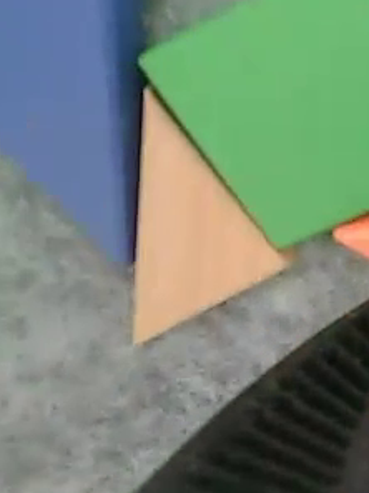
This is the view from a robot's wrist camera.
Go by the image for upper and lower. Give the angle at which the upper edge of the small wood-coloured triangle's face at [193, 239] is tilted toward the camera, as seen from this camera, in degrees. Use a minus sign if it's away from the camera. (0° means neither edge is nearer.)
33
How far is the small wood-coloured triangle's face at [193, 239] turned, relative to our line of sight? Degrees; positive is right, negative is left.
-23
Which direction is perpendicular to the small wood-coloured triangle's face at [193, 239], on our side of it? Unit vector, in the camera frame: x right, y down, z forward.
(-0.35, 0.52, -0.78)
